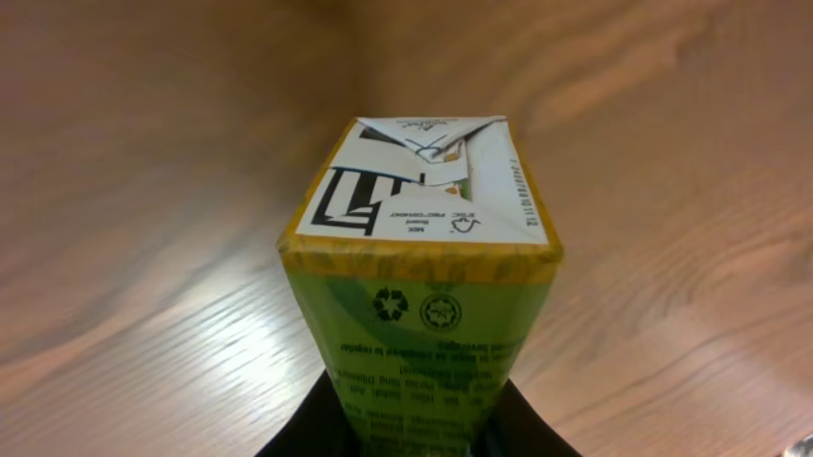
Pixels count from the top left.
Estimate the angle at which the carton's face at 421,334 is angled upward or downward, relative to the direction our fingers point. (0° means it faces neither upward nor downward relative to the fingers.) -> Downward by 3 degrees
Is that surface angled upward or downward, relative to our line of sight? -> Downward
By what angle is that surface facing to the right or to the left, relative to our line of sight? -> To the left by 5 degrees
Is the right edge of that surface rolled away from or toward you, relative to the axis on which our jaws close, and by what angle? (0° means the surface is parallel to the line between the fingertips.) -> Toward me by 6 degrees
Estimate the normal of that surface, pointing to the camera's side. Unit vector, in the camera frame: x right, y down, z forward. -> [-0.10, 0.47, -0.88]
